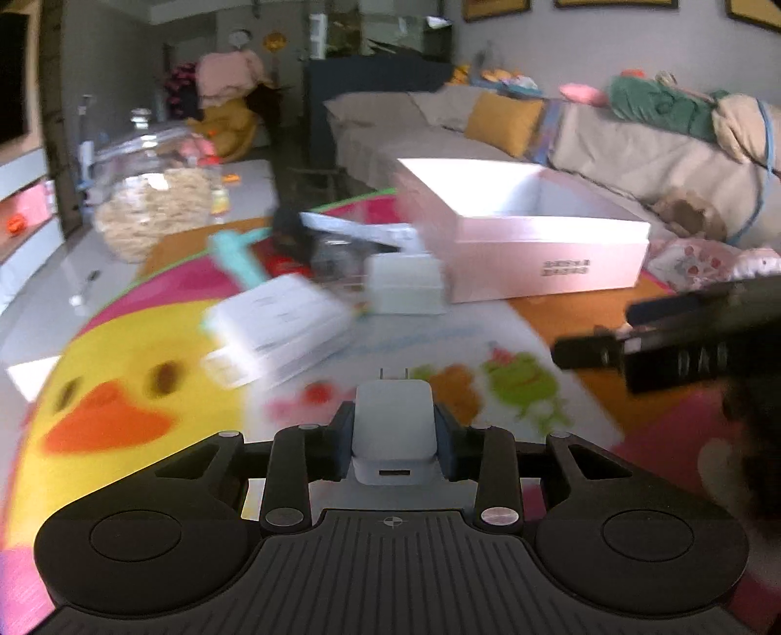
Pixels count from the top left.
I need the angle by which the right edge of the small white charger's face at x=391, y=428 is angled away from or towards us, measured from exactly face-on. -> 4° towards us
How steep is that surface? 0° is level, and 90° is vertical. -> 8°
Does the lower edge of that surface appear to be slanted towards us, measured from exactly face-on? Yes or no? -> Yes
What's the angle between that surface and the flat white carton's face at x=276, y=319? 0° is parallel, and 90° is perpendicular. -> 9°
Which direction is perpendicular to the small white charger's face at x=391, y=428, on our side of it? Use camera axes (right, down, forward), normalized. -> x=-0.06, y=-0.75, z=-0.65
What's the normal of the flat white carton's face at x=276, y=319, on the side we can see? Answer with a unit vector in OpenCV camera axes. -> x=0.07, y=-0.80, z=-0.59
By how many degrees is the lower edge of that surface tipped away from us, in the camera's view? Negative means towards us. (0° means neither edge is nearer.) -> -54
